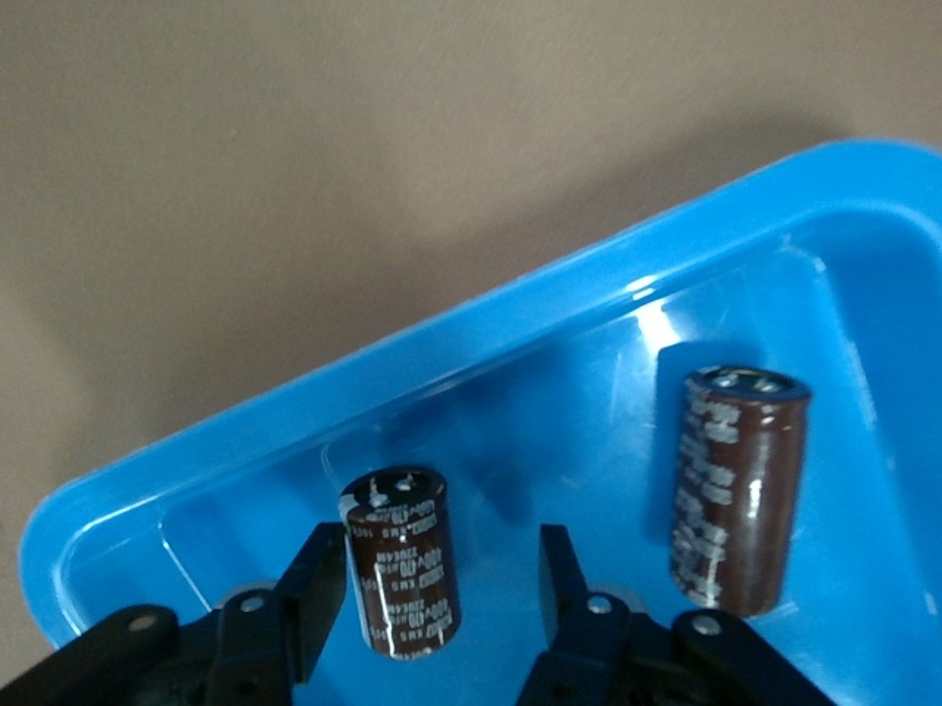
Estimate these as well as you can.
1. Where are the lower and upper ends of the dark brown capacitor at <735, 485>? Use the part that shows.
<723, 611> and <746, 367>
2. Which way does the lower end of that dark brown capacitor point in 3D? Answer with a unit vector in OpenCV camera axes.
x=0.04, y=0.97, z=0.25
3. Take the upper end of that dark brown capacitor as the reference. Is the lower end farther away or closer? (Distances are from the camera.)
farther away
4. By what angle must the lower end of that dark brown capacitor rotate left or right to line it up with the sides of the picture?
turn it right by 5 deg
